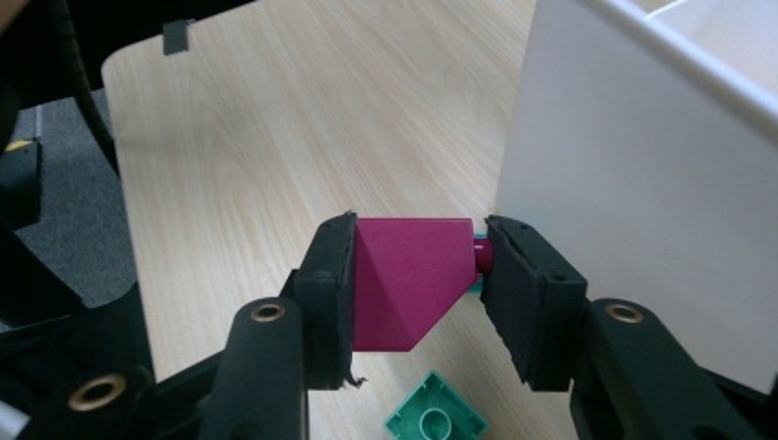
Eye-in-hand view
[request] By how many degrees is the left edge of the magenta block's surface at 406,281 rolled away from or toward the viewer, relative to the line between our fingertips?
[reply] 1° away
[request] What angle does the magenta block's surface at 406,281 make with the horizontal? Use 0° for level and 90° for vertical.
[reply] 21°
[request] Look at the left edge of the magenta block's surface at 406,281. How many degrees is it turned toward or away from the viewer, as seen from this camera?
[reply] 2° toward
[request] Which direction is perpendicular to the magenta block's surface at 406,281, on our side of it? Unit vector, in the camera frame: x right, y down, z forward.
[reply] x=0.00, y=-0.18, z=-0.98
